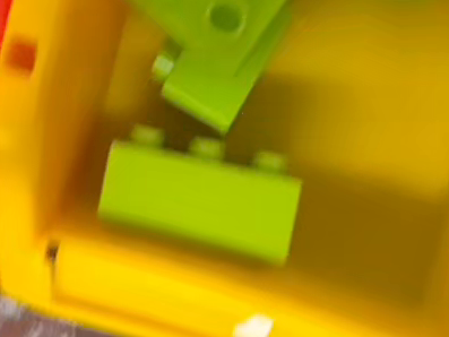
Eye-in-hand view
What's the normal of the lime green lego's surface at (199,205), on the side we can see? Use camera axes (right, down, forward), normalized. (0.05, 0.03, -1.00)
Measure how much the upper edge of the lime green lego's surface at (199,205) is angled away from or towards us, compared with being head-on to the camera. Towards by 4 degrees
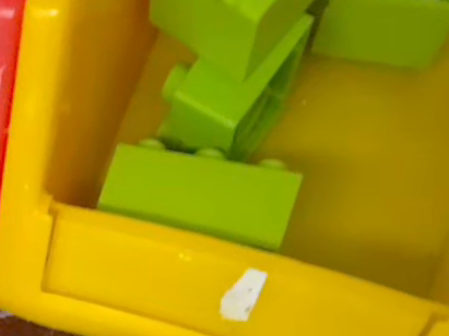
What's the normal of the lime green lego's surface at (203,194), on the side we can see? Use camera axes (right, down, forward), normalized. (0.14, -0.55, -0.82)
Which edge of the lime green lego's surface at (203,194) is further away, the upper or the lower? Upper
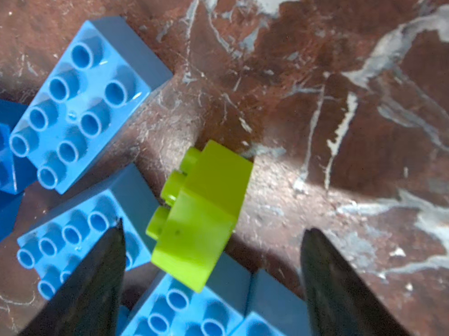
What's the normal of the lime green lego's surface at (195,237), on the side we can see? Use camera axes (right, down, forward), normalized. (-0.21, 0.48, -0.85)
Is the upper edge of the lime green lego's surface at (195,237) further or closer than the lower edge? Closer
